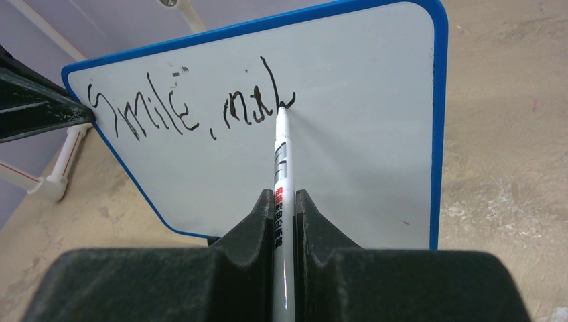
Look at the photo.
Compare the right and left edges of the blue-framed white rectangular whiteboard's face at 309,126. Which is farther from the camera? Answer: Left
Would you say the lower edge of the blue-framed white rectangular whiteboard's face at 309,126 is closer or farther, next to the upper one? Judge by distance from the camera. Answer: Farther
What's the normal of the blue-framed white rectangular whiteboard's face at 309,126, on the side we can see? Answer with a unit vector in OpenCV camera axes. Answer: x=-0.33, y=0.60, z=-0.73
